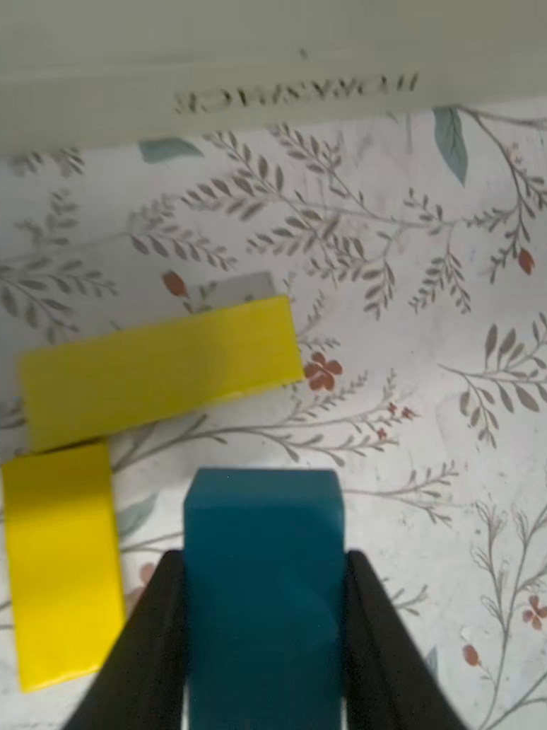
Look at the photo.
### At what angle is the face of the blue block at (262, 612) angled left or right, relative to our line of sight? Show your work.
Normal (right, down, forward): x=-0.04, y=0.14, z=-0.99
Result: 4 degrees left

